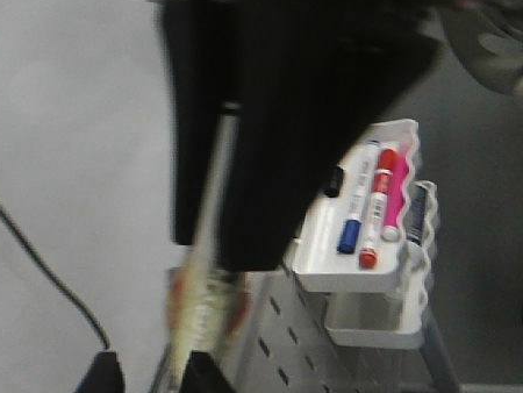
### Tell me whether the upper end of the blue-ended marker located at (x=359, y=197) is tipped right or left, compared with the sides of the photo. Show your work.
Ends: upper (x=374, y=140); lower (x=345, y=253)
Result: right

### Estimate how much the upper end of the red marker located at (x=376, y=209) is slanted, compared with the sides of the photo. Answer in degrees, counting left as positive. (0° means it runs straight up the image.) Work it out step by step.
Ends: upper (x=388, y=149); lower (x=364, y=268)
Result: -11

